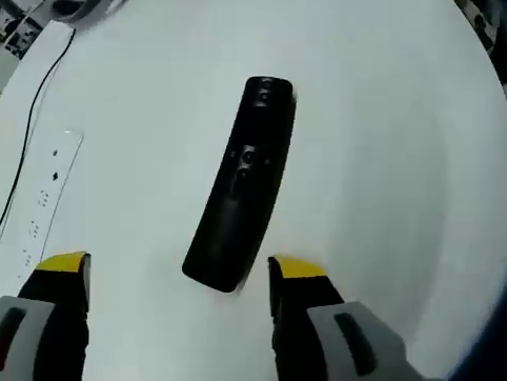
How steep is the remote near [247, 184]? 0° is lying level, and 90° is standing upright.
1 degree

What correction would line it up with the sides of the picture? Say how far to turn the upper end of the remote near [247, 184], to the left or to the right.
Turn it 18 degrees left

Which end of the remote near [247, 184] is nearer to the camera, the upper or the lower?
Lower

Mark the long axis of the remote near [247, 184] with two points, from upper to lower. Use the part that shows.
[275, 77] and [206, 286]

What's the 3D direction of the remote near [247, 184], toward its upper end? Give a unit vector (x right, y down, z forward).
(0.30, -0.94, 0.14)

